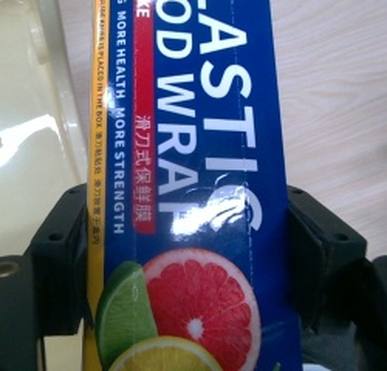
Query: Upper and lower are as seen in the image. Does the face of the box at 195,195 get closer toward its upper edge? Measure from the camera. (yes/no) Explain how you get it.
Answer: Normal (right, down, forward): [0.24, -0.23, -0.94]
Result: No
